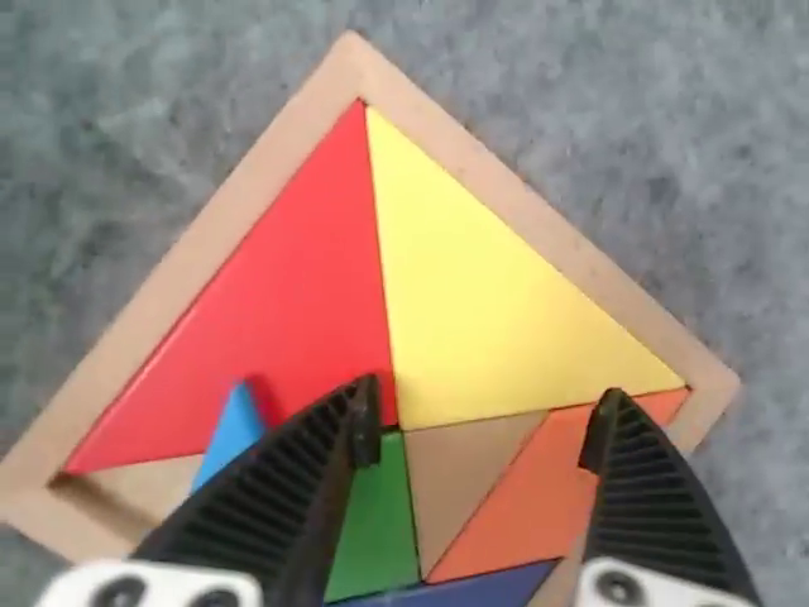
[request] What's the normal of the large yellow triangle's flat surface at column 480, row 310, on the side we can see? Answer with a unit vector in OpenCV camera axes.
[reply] (0.10, 0.08, -0.99)
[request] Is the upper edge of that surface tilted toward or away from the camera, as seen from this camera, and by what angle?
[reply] 5° toward the camera
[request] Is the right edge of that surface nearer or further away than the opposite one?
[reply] Further away
